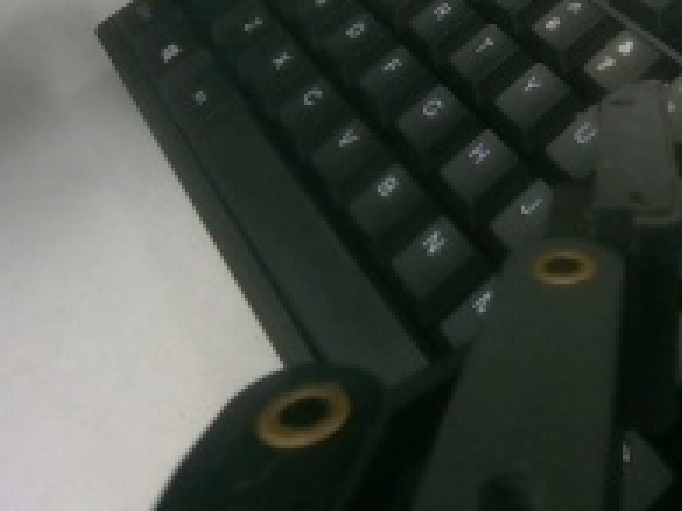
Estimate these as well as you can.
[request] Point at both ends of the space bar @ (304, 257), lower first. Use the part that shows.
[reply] (396, 388) and (212, 123)
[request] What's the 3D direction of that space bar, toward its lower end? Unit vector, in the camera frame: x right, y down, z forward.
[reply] [0.46, 0.63, -0.63]
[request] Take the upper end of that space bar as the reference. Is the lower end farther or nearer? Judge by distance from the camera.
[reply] nearer
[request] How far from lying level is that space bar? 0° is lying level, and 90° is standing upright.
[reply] 1°
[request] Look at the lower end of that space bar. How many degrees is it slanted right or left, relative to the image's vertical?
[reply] 35° right
